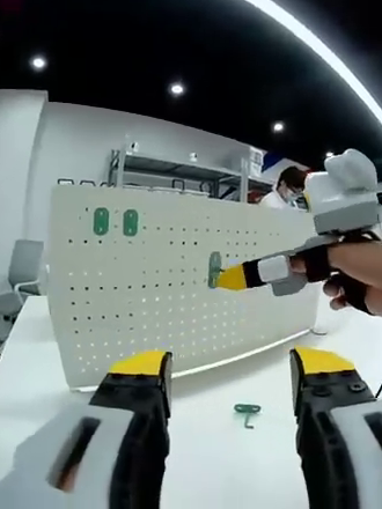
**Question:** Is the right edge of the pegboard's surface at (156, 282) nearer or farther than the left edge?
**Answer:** Farther

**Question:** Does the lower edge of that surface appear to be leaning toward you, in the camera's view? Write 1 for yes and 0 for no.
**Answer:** 0

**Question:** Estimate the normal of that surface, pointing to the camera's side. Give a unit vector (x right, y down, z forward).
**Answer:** [0.47, 0.09, -0.88]

